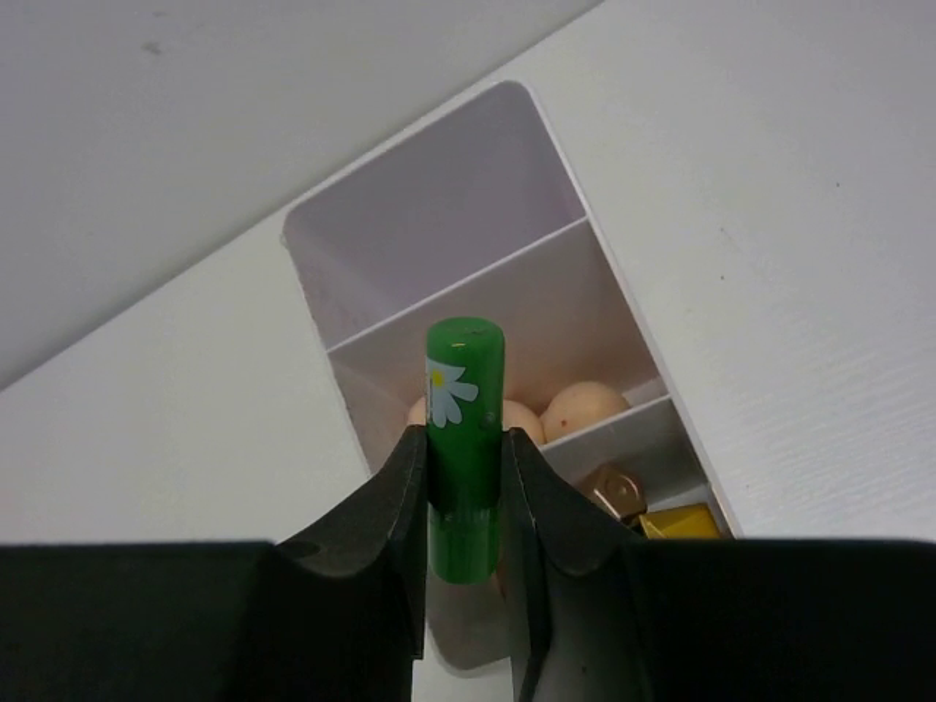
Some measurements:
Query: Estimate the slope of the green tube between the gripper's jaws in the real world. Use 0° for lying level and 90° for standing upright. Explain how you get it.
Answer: Ends: upper (x=466, y=317); lower (x=461, y=582)
Axis, lower to upper (right, down, forward): x=0.02, y=-0.96, z=-0.28
Up: x=-0.45, y=-0.44, z=-0.78
Result: 39 degrees
